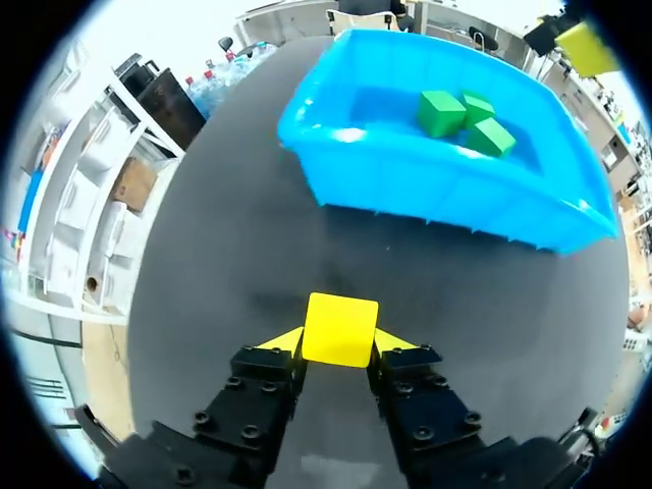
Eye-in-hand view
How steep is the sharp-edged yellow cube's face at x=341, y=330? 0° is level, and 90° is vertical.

8 degrees

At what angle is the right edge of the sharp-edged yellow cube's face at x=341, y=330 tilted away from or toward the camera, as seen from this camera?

1 degree toward

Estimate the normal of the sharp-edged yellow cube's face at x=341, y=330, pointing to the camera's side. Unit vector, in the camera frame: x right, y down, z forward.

[-0.08, -0.40, -0.91]

